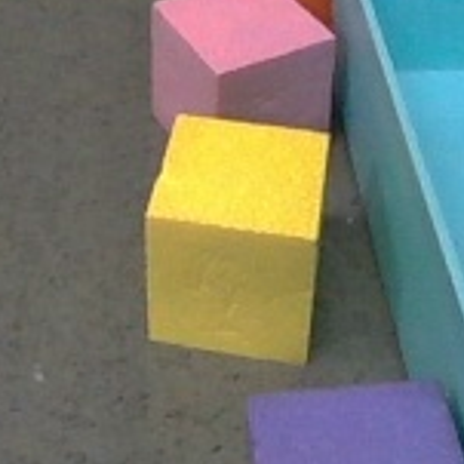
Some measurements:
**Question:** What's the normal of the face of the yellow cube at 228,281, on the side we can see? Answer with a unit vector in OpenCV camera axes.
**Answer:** x=-0.16, y=0.68, z=-0.71

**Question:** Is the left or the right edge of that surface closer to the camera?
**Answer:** the right edge

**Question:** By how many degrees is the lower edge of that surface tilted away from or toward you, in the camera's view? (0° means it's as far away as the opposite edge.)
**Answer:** away from me by 46 degrees

